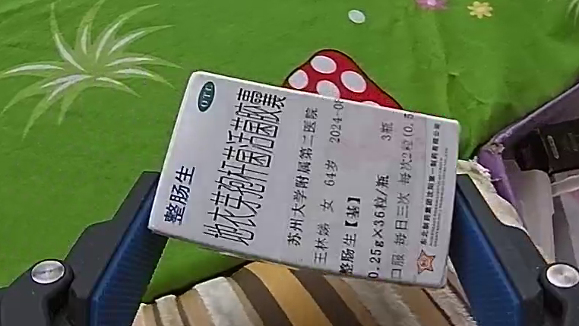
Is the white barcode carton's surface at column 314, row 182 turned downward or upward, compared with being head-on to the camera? up
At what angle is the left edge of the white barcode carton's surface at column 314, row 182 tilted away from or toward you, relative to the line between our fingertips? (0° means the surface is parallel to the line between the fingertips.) toward by 2 degrees
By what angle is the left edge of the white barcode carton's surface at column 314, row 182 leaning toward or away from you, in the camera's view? toward by 4 degrees
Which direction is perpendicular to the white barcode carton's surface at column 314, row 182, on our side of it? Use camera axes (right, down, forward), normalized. [0.02, -0.23, -0.97]
